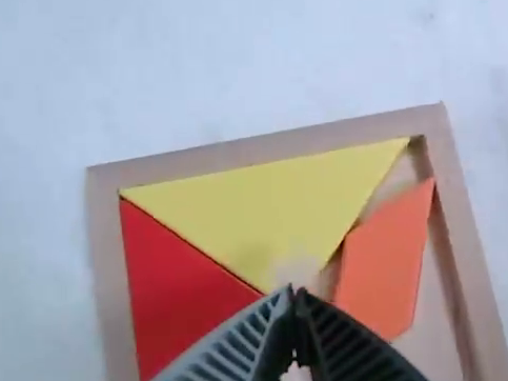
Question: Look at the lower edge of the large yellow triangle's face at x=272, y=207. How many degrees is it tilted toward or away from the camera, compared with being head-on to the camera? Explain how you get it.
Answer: Normal (right, down, forward): x=-0.15, y=-0.29, z=-0.95
Result: 15 degrees toward

